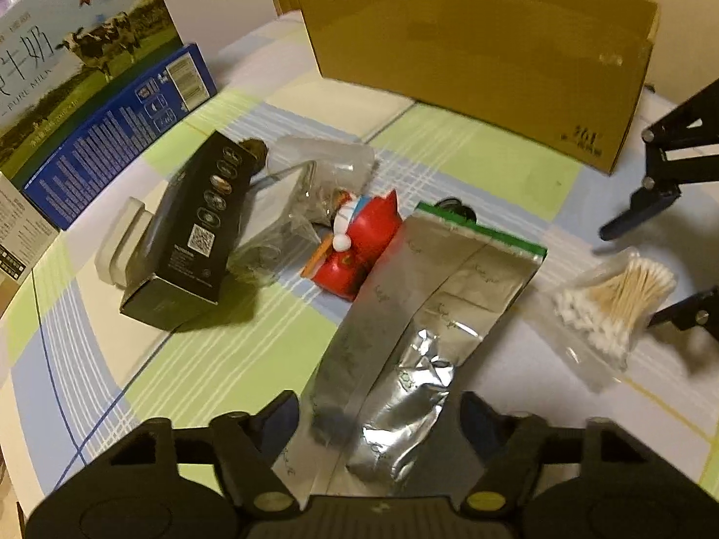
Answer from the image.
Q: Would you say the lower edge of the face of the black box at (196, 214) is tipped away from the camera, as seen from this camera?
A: No.
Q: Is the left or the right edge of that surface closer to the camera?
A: The left edge.
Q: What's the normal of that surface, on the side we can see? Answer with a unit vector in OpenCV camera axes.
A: (0.73, -0.35, -0.58)
